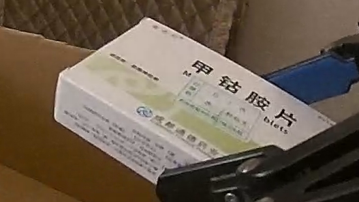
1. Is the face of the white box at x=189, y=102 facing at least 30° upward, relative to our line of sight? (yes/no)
Yes.
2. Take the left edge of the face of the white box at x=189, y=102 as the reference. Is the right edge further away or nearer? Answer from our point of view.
Further away.
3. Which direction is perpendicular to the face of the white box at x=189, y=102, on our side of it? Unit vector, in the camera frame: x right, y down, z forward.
x=0.26, y=-0.75, z=-0.61
